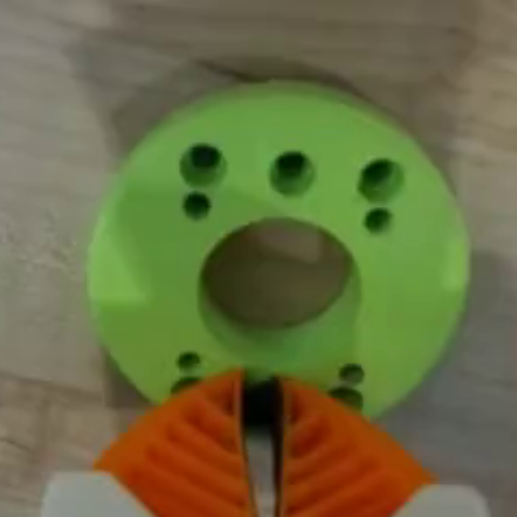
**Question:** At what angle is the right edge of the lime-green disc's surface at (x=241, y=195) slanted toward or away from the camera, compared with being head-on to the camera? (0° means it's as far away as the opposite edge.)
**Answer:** Away by 1°

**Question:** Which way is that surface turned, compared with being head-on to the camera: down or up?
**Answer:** Down

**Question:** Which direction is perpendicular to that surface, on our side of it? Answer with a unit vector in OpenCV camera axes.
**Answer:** [0.03, 0.37, -0.93]

